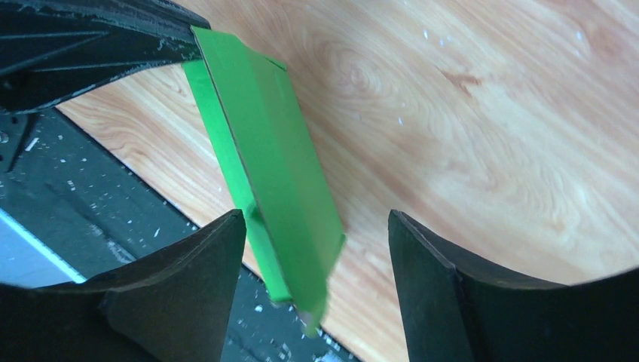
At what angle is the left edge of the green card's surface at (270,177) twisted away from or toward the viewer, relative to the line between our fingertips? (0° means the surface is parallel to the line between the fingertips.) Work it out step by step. Normal (right, down, forward): x=0.80, y=-0.20, z=-0.57
Line between the fingertips: x=1.00, y=-0.01, z=-0.01
Result: toward by 53 degrees
